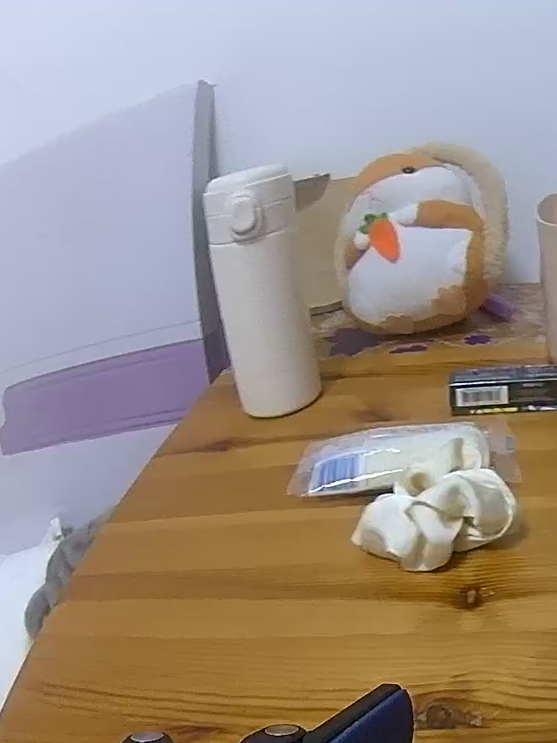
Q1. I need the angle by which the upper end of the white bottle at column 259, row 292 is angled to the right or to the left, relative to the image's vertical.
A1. 8° left.

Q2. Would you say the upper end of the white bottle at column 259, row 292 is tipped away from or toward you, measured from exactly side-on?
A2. Toward.

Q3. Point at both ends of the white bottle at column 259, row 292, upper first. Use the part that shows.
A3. column 247, row 169 and column 280, row 415

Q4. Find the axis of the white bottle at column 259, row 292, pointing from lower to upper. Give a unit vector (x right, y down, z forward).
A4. [-0.19, -0.90, -0.40]

